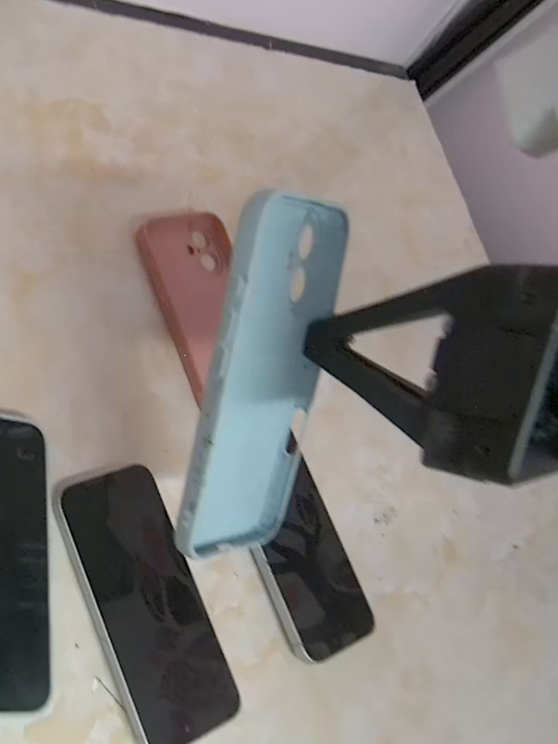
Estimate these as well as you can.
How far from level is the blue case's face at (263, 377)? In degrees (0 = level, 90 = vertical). 35°
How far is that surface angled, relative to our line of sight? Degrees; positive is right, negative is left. 56
